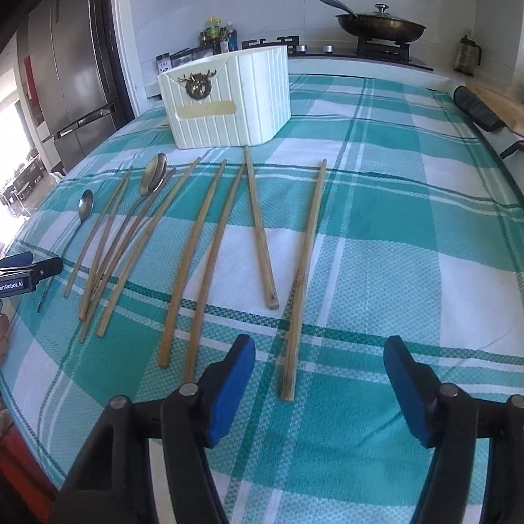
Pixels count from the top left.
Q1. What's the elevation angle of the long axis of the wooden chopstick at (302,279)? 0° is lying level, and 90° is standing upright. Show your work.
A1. Ends: upper (323,159); lower (284,400)
Axis, lower to upper (right, down, forward): (0.23, -0.77, 0.59)
Up: (-0.18, -0.61, -0.77)
Result: 1°

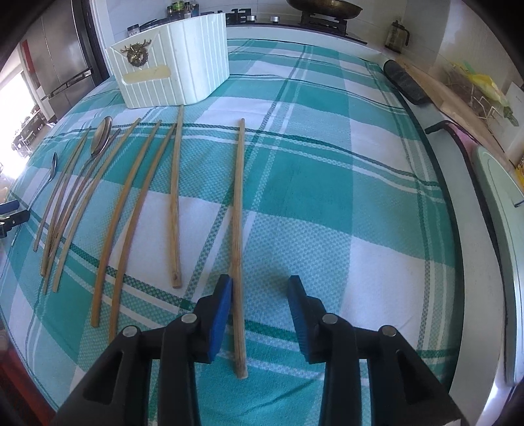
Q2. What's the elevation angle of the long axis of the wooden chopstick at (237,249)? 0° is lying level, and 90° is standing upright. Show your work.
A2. Ends: upper (241,118); lower (240,378)
Axis, lower to upper (right, down, forward): (-0.04, -0.86, 0.51)
Up: (0.01, -0.51, -0.86)
Result: 0°

